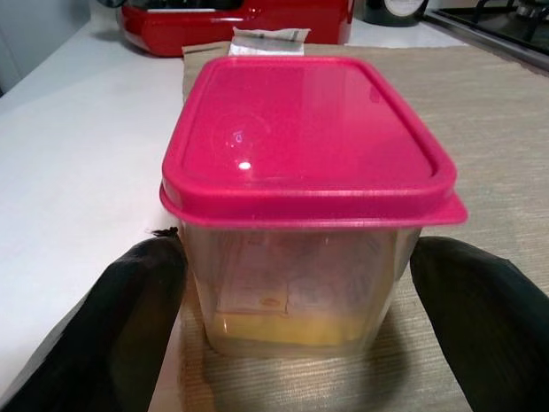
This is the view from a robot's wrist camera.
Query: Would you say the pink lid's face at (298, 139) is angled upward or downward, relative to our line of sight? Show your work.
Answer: Normal (right, down, forward): [0.02, -0.77, -0.64]
Result: up
